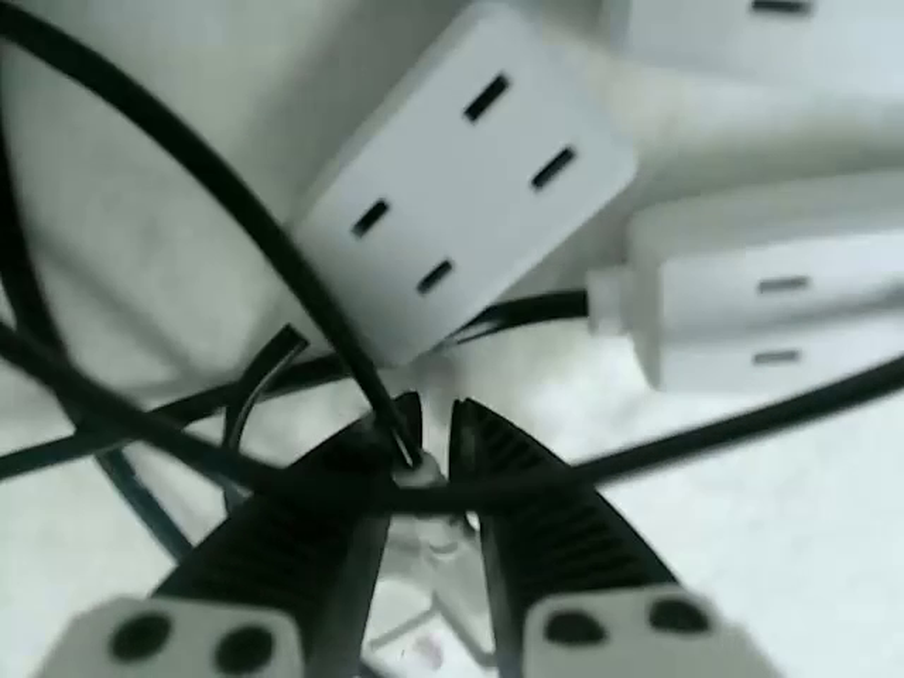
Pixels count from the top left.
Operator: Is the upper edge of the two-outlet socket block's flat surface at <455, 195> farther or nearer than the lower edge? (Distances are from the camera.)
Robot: nearer
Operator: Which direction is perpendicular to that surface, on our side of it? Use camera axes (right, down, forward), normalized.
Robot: x=-0.09, y=0.43, z=-0.90
